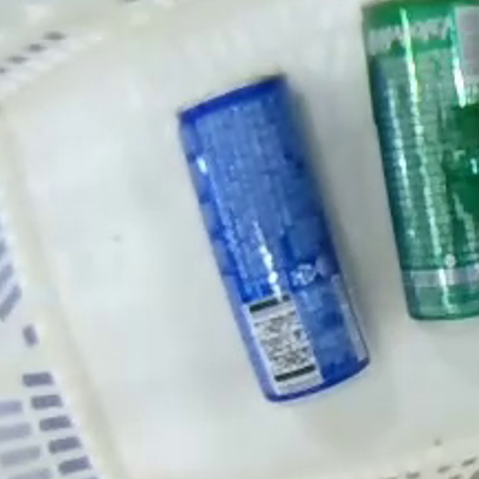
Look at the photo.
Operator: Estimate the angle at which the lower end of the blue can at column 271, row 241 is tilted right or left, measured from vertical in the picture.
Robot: right by 14 degrees
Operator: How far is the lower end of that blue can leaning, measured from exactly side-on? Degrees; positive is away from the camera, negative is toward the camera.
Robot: 3
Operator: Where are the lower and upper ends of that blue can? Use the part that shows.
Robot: column 315, row 393 and column 237, row 87
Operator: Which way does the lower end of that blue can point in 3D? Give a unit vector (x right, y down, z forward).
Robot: [0.28, 0.96, 0.04]
